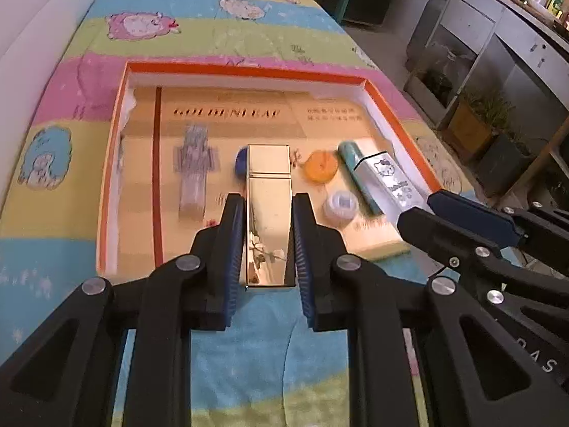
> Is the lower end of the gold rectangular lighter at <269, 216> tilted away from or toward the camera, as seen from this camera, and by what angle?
Toward by 11°.
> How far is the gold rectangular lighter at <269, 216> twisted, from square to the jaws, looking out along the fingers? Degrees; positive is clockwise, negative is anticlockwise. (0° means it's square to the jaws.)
0
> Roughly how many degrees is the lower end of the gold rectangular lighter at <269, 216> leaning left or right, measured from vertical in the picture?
0°.
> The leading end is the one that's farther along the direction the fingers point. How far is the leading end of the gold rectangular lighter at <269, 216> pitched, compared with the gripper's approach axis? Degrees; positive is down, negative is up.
-47
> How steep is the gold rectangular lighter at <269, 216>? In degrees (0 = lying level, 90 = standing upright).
21°.
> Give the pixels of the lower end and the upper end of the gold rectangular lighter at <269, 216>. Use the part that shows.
<269, 287> and <269, 144>
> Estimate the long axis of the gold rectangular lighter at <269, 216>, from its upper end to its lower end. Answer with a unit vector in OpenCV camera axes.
x=0.02, y=0.98, z=-0.19
